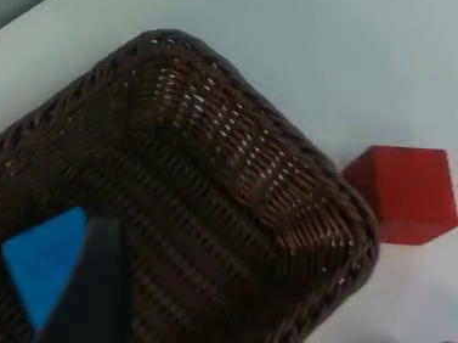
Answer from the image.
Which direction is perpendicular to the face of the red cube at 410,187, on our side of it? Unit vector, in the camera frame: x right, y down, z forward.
[0.24, -0.31, -0.92]
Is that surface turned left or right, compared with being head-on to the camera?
right
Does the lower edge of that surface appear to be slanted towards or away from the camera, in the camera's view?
towards
